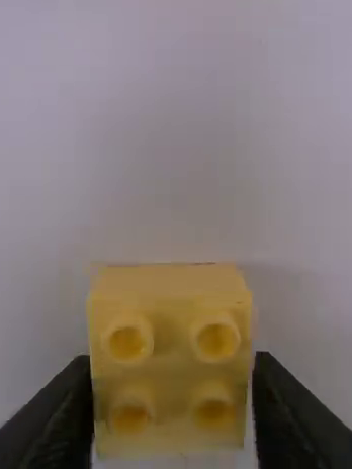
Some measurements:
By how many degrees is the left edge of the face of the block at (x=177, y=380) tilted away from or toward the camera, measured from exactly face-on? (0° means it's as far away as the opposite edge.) Toward by 3 deg.
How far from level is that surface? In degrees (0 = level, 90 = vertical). 0 deg.
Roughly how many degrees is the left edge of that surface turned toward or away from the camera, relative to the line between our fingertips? Toward by 2 deg.
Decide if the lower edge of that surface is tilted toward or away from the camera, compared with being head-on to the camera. Away.
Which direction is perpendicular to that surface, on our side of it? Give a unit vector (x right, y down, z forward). x=0.04, y=0.24, z=-0.97
